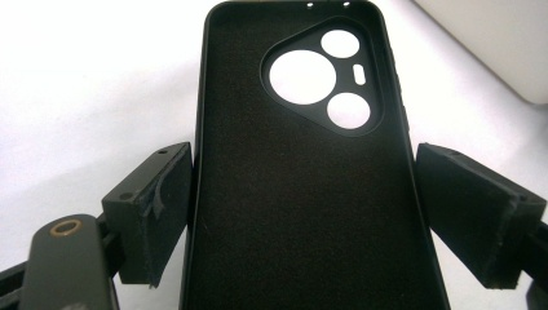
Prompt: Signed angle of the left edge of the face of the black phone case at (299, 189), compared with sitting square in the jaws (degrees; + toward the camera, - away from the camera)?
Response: 0

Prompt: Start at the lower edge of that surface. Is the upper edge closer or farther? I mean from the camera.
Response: farther

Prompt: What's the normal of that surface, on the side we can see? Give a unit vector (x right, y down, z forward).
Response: x=0.01, y=-0.41, z=-0.91

